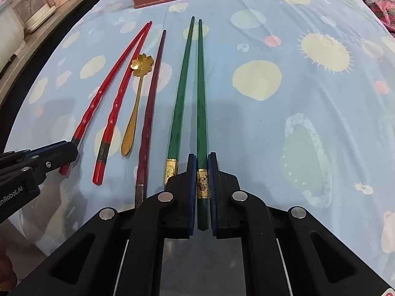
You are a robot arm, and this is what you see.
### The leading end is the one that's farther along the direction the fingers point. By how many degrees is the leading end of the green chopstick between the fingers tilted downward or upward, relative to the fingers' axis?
38° up.

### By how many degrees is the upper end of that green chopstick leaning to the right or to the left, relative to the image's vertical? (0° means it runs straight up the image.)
1° left.

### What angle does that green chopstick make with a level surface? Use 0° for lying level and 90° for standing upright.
5°.

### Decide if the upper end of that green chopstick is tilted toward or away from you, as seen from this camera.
Away.

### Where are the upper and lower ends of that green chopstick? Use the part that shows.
(x=200, y=19) and (x=203, y=230)

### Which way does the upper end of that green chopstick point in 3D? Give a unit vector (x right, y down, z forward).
[0.00, -0.89, 0.45]

